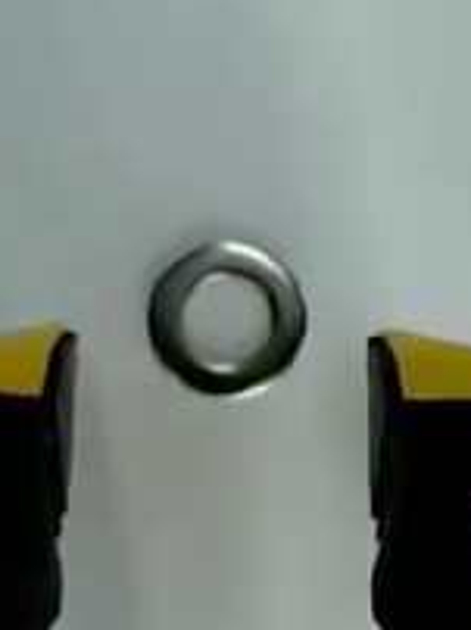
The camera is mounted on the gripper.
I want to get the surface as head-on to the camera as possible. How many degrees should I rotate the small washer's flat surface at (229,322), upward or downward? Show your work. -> Normal (right, down, forward): [0.01, 0.06, -1.00]
Result: turn it upward by 4°
